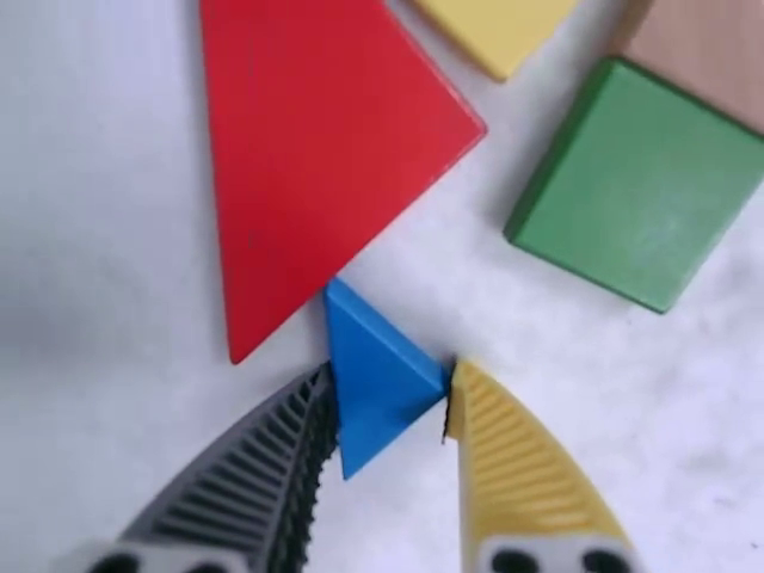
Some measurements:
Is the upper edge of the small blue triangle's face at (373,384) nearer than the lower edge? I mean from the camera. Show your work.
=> Normal (right, down, forward): (-0.10, 0.40, -0.91)
Result: yes
